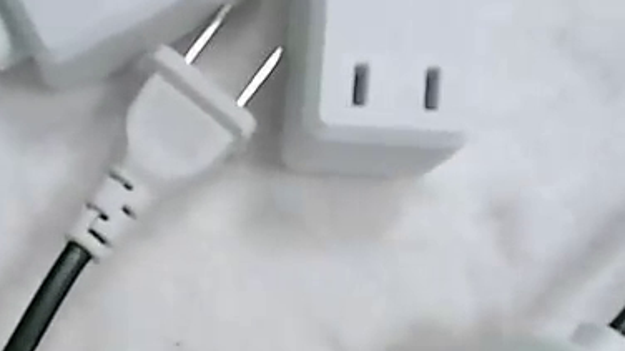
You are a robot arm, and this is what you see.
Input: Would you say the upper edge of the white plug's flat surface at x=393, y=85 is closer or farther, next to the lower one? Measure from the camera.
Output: Farther
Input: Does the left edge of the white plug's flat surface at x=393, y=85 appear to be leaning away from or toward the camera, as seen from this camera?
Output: Toward the camera
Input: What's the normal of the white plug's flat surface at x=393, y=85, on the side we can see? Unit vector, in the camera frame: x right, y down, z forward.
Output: x=0.27, y=-0.11, z=-0.96
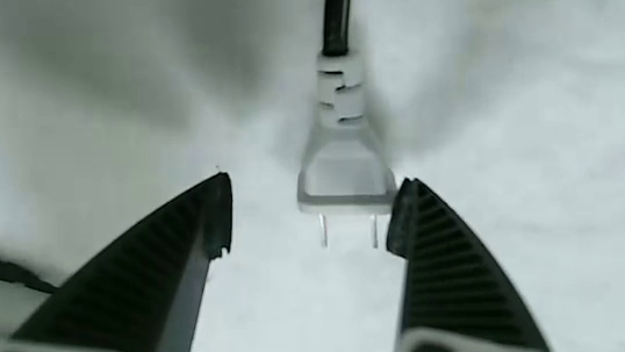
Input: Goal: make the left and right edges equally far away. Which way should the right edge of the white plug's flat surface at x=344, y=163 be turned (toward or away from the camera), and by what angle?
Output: Turn it toward the camera by 4 degrees
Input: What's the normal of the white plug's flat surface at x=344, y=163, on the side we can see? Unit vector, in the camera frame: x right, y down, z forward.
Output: x=0.00, y=0.31, z=-0.95
